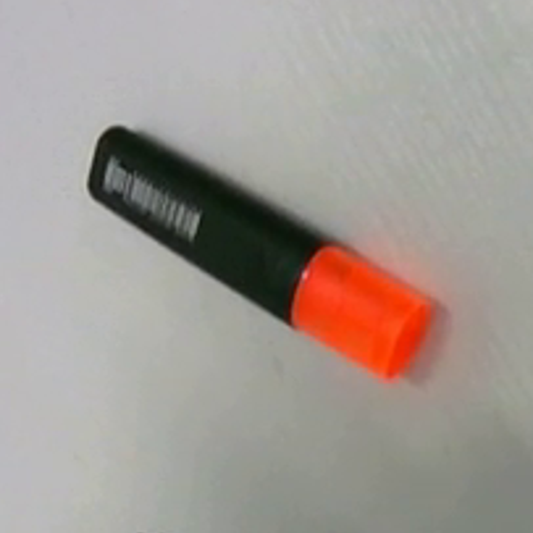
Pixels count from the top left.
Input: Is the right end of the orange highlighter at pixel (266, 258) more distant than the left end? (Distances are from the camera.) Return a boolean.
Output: false
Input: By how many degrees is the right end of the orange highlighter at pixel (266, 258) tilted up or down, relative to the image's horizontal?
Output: 31° down
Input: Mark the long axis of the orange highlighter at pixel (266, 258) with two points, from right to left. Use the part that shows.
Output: (417, 349) and (90, 152)
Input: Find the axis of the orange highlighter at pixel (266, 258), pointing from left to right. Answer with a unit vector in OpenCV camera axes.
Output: (0.74, 0.45, -0.51)
